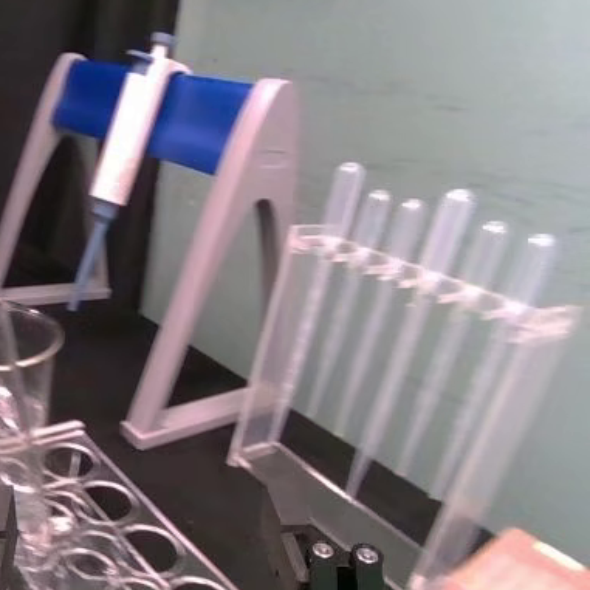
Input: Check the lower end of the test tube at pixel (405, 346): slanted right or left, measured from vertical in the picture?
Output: Left.
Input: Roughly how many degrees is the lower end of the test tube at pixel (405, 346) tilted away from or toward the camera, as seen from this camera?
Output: 23° away.
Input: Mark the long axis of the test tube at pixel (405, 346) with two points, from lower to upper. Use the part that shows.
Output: (351, 496) and (461, 189)
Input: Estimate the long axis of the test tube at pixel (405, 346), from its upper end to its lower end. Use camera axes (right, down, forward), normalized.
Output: x=-0.23, y=0.91, z=0.33
